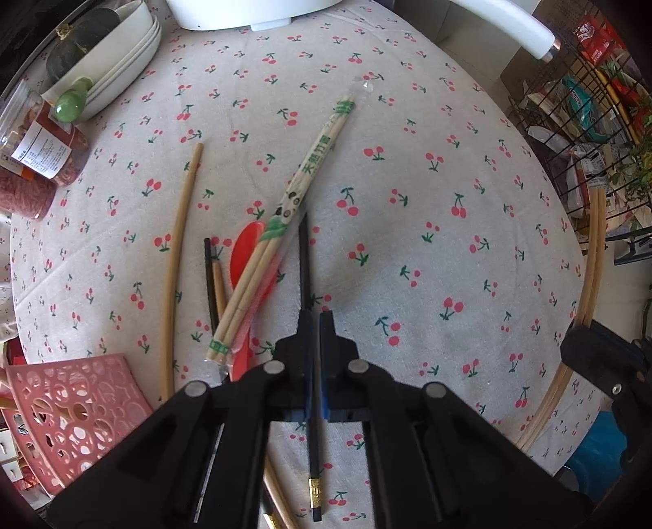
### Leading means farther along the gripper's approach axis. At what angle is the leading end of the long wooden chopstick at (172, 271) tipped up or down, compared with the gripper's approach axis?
Up by 65°

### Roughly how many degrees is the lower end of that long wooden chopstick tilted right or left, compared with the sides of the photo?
Left by 7°

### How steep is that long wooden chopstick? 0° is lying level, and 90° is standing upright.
0°

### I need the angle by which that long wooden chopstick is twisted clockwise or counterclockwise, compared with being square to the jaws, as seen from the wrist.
Clockwise by 5°

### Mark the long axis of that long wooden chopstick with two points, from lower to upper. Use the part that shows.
(169, 401) and (200, 143)

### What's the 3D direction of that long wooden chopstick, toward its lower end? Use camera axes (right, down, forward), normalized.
[-0.07, 0.99, -0.13]

